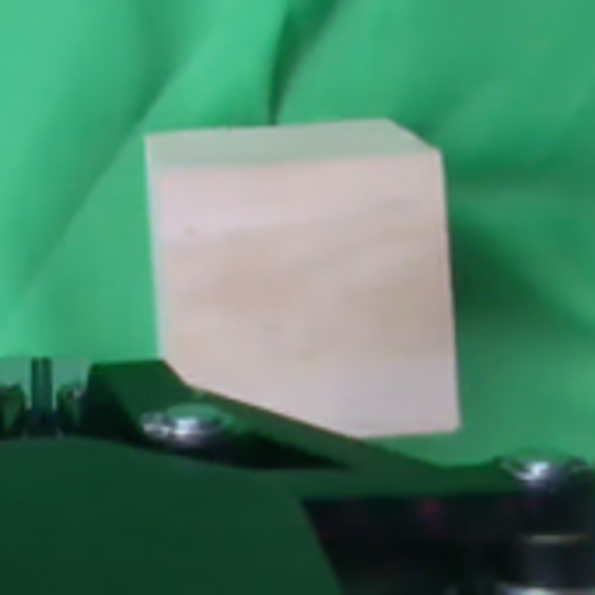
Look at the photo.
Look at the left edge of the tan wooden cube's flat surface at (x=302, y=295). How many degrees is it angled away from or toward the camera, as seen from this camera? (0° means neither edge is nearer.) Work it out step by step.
Normal (right, down, forward): x=0.13, y=0.25, z=-0.96
Result: 8° toward
